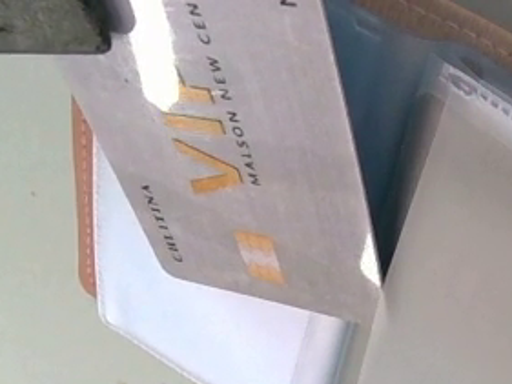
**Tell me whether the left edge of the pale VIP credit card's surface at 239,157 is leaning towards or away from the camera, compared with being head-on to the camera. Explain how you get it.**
Normal (right, down, forward): [-0.52, 0.56, -0.64]
Result: away

